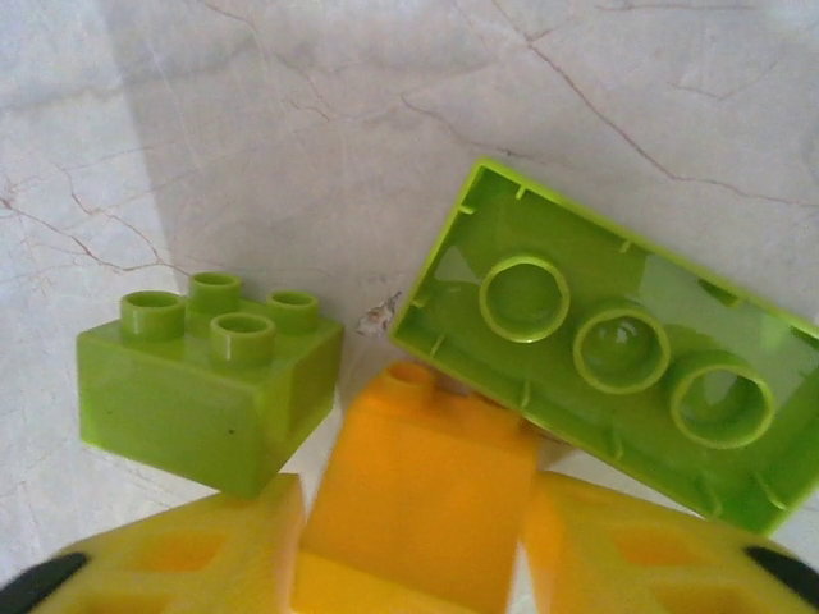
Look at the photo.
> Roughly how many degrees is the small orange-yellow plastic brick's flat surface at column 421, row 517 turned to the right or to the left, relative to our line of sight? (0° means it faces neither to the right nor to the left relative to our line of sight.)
3° left.
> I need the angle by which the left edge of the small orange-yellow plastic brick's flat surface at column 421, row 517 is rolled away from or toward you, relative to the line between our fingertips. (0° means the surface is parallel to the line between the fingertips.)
4° away.
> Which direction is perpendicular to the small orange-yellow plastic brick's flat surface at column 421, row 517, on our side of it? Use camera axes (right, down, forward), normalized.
[-0.07, -0.45, -0.89]
